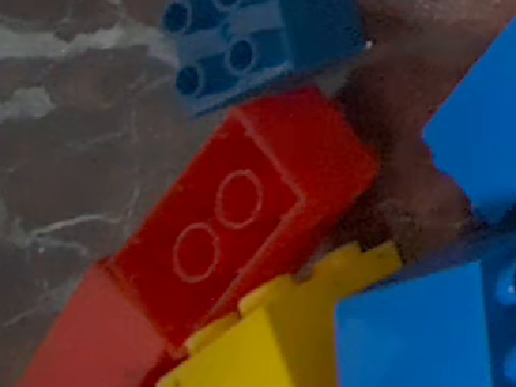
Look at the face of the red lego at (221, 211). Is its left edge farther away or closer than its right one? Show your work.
Normal (right, down, forward): x=-0.72, y=0.28, z=-0.63
Result: farther away
